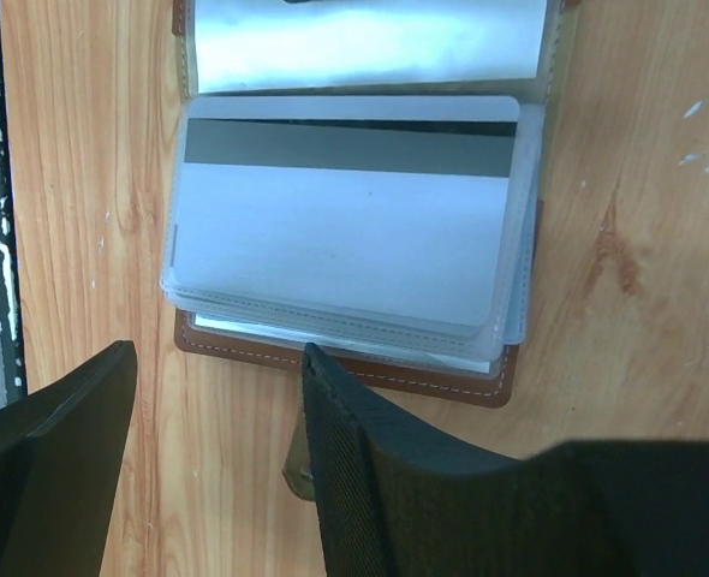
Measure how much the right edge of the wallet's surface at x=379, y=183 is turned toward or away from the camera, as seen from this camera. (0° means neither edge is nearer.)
8° toward the camera

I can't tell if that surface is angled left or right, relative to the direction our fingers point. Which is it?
Left

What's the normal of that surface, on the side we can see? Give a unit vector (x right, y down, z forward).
[-0.18, 0.24, -0.95]

